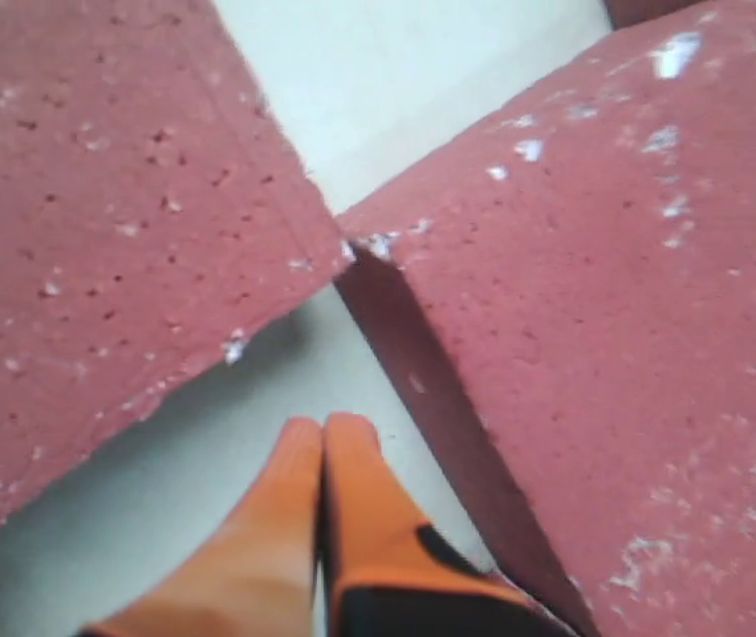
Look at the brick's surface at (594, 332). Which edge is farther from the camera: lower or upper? lower
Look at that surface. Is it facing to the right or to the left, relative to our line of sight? right
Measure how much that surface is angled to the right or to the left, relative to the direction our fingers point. right by 22°
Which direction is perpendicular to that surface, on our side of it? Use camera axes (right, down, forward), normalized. (0.44, 0.16, -0.88)
